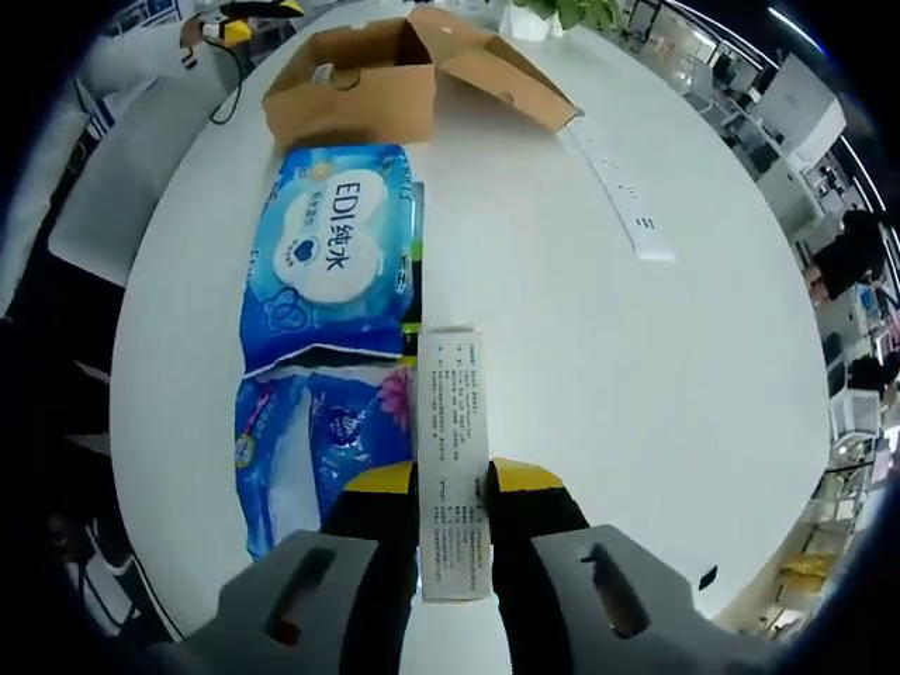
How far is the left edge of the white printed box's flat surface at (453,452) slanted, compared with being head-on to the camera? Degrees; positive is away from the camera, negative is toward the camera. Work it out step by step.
Normal (right, down, forward): [0.01, -0.41, -0.91]
Result: -1

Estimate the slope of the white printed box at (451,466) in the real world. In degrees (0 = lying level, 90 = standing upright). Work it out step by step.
Ends: lower (458,601); upper (445,327)
Axis, upper to lower (right, down, forward): [0.04, 0.91, -0.41]
Up: [0.05, -0.30, -0.95]
Result: 7 degrees

